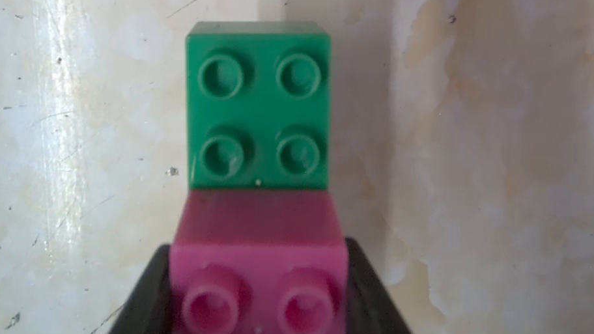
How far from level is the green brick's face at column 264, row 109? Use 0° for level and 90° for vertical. 6 deg
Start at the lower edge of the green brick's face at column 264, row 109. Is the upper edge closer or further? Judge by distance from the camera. Closer
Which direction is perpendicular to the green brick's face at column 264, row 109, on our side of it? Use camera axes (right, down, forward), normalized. [0.12, 0.31, -0.94]
